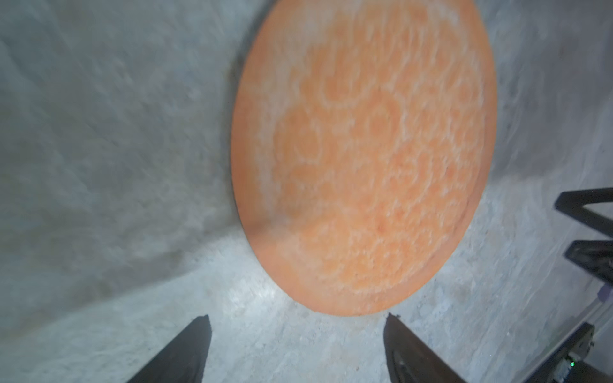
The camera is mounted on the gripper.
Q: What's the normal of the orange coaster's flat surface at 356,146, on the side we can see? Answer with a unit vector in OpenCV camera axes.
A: x=0.40, y=0.20, z=-0.90
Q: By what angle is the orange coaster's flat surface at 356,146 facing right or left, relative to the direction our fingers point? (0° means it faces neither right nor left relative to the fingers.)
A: right by 22 deg
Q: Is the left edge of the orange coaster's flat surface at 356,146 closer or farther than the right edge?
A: closer
